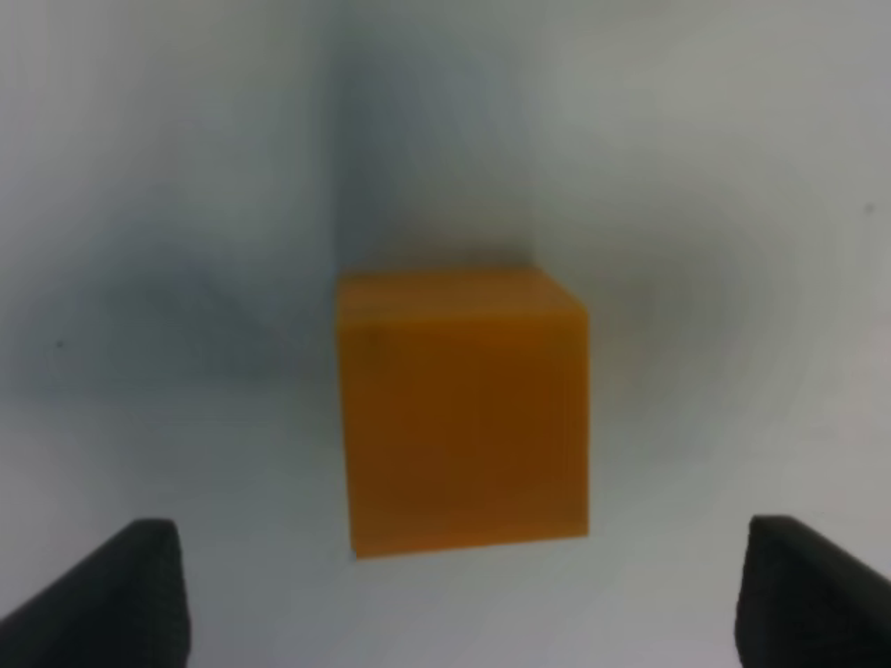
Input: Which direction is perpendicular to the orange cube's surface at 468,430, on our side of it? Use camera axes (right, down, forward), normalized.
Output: [0.09, 0.20, -0.98]
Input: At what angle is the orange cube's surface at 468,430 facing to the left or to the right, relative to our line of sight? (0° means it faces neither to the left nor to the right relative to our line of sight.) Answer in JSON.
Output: {"direction": "right", "degrees": 7}
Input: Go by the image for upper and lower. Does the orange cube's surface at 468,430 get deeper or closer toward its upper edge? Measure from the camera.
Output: closer
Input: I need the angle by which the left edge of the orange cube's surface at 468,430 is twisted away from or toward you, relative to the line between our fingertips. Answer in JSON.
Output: {"direction": "toward", "degrees": 5}
